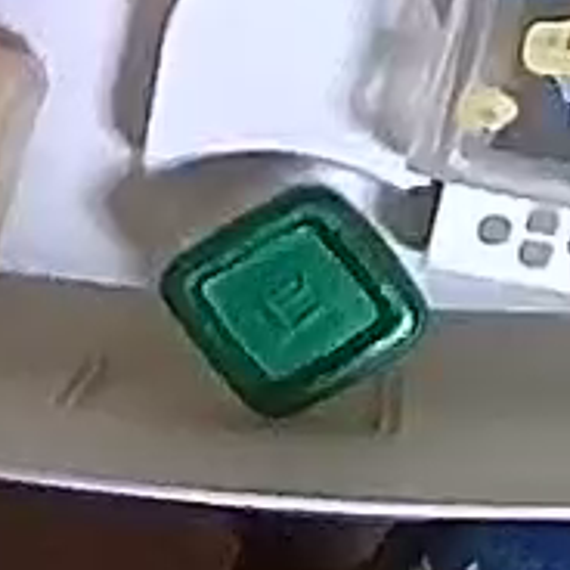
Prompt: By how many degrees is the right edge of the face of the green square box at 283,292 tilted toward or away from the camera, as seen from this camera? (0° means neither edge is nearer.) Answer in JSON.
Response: {"direction": "toward", "degrees": 1}

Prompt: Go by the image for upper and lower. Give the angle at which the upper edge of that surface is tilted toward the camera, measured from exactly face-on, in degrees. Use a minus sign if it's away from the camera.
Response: 5

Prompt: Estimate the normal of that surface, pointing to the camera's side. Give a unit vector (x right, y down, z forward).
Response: (-0.02, 0.08, -1.00)

